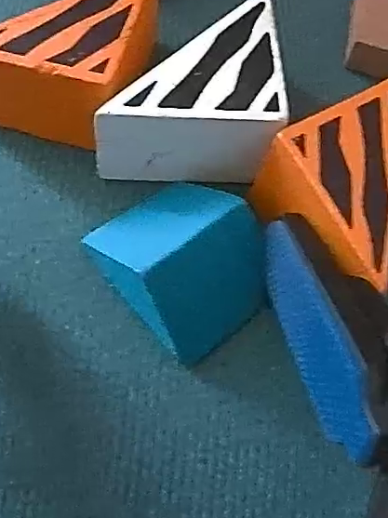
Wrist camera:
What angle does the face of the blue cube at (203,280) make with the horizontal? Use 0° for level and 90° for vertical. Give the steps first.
Normal (right, down, forward): x=0.56, y=0.28, z=-0.78
Up: x=0.11, y=-0.34, z=-0.93
Result: 46°
